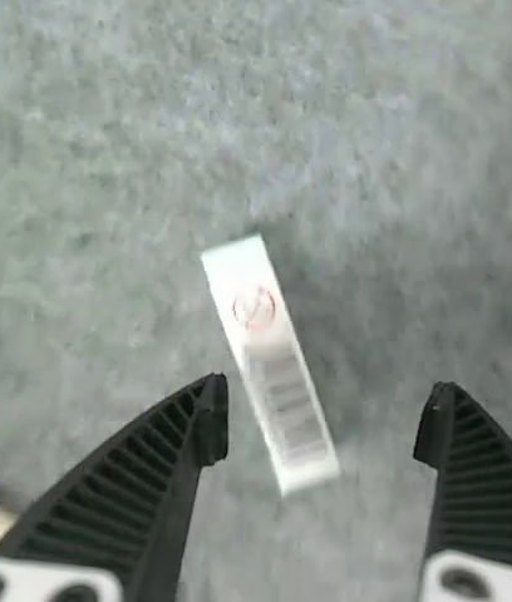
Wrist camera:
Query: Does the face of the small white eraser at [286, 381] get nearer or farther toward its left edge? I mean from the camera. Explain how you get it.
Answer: Normal (right, down, forward): (0.10, -0.07, -0.99)
Result: nearer
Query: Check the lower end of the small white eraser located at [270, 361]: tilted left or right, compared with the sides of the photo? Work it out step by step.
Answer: Ends: lower [316, 484]; upper [226, 243]
Result: right
